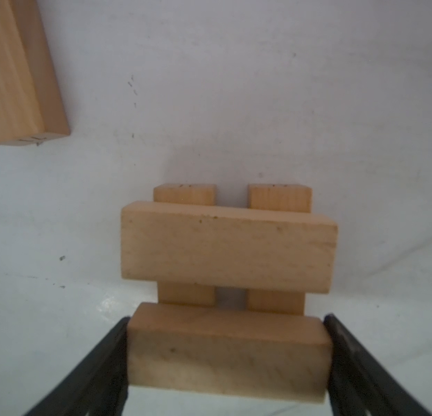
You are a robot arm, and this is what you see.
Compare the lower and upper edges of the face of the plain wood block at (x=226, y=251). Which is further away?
lower
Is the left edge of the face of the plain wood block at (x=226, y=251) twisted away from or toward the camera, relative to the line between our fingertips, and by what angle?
2 degrees away
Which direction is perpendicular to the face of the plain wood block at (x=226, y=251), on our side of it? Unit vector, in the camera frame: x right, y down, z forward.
(-0.07, 0.21, -0.98)
